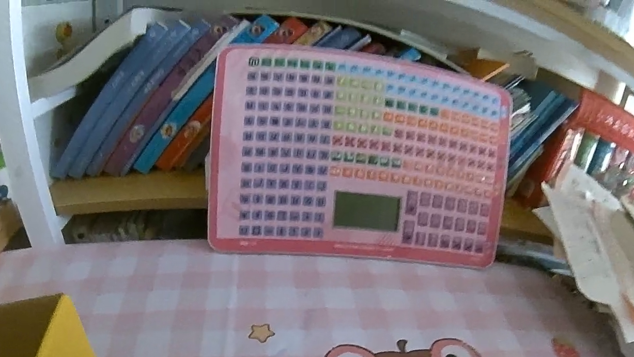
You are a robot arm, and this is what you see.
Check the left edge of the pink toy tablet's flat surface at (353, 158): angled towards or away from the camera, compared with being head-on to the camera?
Towards
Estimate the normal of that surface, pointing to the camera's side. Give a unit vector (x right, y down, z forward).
[0.12, 0.00, -0.99]
